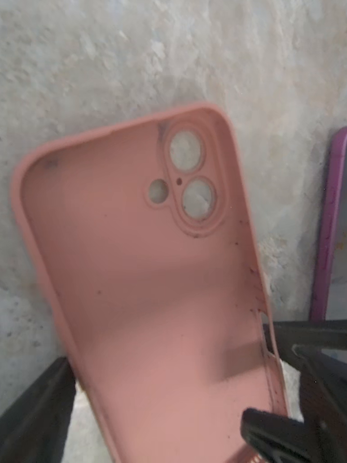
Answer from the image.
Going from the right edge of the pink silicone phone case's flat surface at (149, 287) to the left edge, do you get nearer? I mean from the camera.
yes

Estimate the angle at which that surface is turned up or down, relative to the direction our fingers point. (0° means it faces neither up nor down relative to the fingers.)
21° up

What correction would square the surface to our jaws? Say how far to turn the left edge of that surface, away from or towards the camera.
turn it 29° away from the camera

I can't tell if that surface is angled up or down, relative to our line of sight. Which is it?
down

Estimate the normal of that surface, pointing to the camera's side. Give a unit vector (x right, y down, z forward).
x=0.46, y=0.17, z=-0.87

